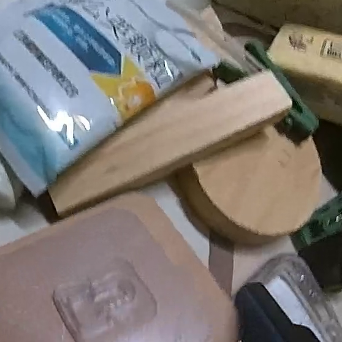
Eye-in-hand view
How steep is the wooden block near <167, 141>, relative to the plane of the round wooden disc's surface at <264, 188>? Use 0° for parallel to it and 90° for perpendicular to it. 15 degrees
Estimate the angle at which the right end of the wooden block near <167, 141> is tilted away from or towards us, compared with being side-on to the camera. 16 degrees away
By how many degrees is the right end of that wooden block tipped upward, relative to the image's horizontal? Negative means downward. 25
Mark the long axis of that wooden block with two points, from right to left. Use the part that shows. <284, 86> and <50, 198>
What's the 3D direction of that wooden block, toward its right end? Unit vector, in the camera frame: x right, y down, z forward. x=0.88, y=-0.43, z=0.22
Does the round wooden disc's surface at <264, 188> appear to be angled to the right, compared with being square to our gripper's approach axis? yes
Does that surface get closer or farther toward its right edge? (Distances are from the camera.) farther
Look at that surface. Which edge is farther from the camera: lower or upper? upper
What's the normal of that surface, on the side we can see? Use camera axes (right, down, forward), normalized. x=0.35, y=-0.34, z=-0.87
